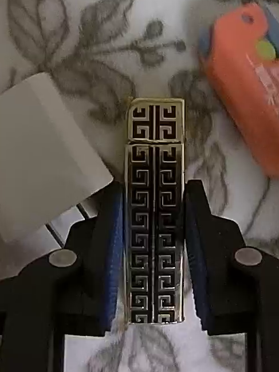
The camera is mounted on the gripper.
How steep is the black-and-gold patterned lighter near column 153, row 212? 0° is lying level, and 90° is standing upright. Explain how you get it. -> Ends: upper column 152, row 98; lower column 153, row 324
Axis, lower to upper (right, down, forward): (0.00, -1.00, -0.02)
Up: (0.15, 0.00, -0.99)
Result: 1°
